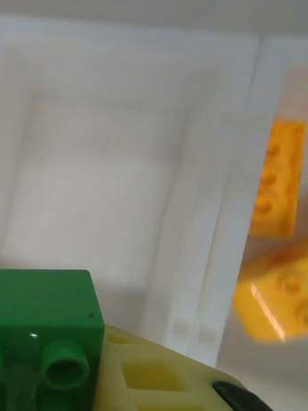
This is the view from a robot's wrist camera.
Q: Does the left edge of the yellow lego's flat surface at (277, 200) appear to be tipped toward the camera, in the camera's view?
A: yes
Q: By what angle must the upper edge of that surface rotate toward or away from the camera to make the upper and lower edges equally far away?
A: turn it 8 degrees away from the camera
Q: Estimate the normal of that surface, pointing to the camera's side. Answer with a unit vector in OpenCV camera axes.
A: (0.20, 0.13, -0.97)
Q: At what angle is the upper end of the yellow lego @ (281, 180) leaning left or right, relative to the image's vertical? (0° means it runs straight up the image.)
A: 8 degrees right
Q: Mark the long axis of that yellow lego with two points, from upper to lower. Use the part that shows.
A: (289, 119) and (272, 238)
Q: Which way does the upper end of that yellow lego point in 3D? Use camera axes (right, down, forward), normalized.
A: (0.08, -0.99, -0.09)
